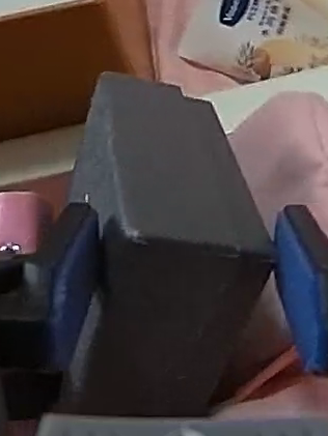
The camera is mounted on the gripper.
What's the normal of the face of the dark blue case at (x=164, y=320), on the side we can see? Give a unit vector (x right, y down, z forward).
(0.13, 0.56, -0.82)
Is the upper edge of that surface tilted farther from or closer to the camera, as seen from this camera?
Closer to the camera
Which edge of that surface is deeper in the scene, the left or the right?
The right edge
